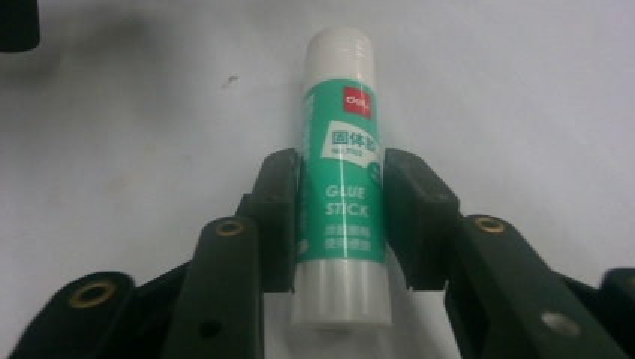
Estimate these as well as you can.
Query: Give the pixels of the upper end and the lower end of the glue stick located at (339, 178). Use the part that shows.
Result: (338, 28) and (341, 328)
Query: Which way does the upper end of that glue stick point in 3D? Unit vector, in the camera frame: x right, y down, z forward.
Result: [0.02, -0.90, 0.44]
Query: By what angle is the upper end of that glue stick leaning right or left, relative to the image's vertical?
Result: Left by 1°.
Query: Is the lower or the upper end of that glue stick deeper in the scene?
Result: Upper.
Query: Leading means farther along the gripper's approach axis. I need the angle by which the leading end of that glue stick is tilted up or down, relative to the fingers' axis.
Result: Up by 46°.
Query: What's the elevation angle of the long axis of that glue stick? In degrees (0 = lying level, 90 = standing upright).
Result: 2°.
